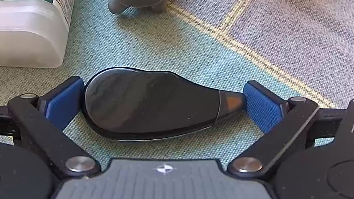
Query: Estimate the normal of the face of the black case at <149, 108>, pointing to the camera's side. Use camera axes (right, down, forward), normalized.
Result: [0.16, -0.23, -0.96]
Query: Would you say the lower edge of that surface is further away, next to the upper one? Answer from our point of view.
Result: no
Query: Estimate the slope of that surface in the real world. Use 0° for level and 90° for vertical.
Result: 7°
